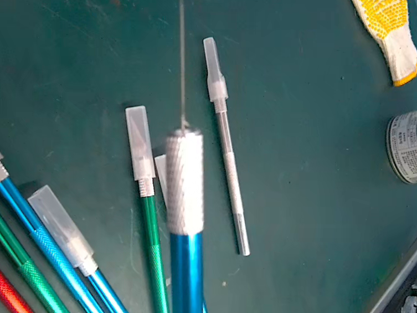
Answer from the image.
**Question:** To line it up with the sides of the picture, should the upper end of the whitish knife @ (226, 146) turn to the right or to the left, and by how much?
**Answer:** Turn it right by 10 degrees.

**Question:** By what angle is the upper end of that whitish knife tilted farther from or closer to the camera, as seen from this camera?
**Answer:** Farther by 1 degree.

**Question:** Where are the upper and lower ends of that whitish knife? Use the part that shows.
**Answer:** (208, 37) and (245, 256)

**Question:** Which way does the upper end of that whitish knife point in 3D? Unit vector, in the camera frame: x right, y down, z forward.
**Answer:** [-0.18, -0.98, 0.00]

